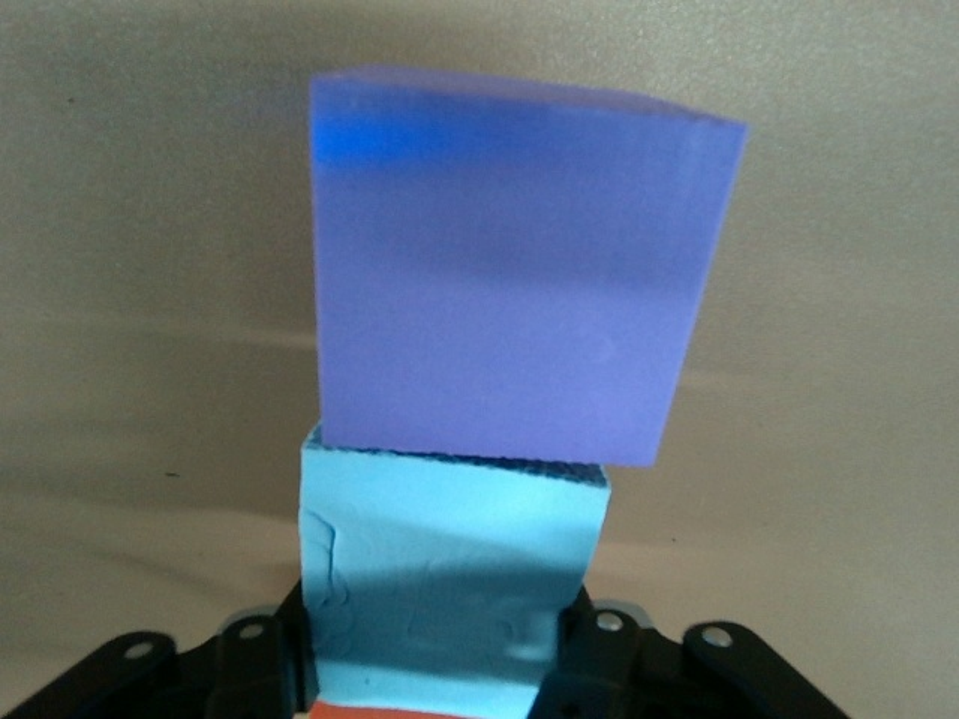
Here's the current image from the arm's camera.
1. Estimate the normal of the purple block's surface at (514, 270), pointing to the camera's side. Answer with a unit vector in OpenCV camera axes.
(0.03, 0.41, -0.91)
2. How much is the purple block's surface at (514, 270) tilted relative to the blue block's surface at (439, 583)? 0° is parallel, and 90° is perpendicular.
2°.
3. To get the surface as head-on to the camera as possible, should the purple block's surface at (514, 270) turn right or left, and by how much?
Turn it 5° left.
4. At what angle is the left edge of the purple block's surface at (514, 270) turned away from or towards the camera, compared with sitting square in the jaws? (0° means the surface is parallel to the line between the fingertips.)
1° towards.
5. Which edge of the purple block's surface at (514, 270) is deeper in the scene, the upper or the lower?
Lower.
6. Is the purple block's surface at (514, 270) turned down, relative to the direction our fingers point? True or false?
True.
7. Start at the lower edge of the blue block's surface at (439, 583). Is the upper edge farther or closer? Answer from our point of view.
Closer.
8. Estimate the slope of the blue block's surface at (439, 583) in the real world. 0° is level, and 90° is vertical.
3°.
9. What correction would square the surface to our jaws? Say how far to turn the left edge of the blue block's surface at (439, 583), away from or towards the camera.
0°.
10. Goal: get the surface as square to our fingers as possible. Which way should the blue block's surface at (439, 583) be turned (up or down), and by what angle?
Turn it 19° up.
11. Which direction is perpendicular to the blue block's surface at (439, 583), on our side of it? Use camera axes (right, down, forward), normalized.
(0.01, 0.43, -0.90)
